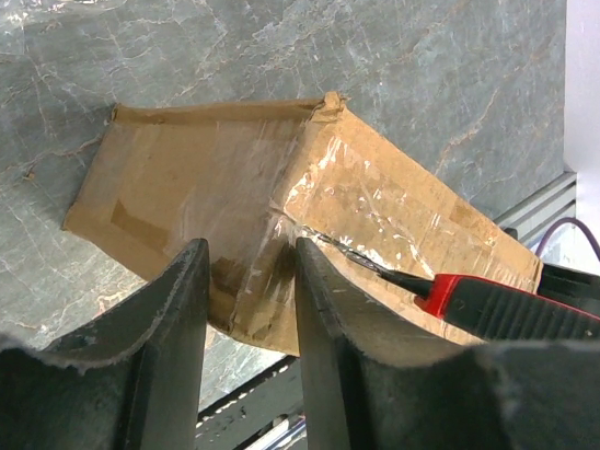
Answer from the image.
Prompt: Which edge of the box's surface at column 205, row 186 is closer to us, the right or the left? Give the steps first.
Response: Normal (right, down, forward): [-0.65, -0.31, -0.70]
Result: right

